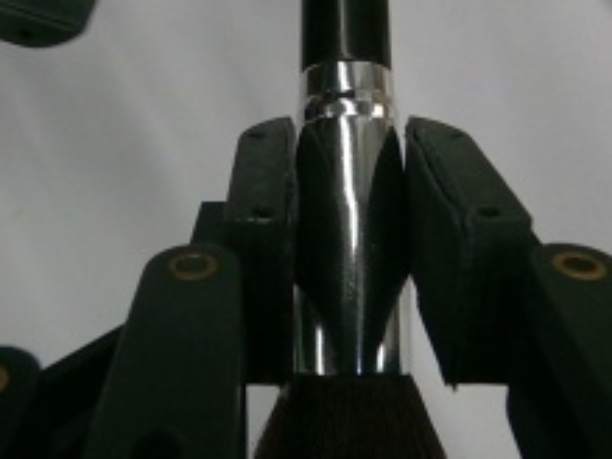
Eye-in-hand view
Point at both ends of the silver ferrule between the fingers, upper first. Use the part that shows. (347, 62) and (358, 374)
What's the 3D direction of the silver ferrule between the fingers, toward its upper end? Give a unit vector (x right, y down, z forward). (-0.02, -0.99, 0.10)
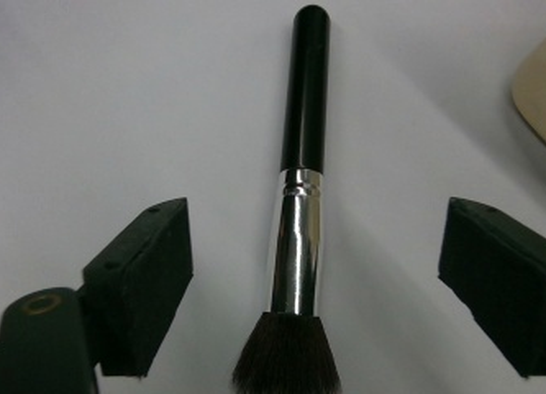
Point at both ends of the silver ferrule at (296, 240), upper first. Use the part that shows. (301, 169) and (291, 314)
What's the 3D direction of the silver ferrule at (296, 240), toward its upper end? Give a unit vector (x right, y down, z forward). (0.09, -0.93, 0.35)
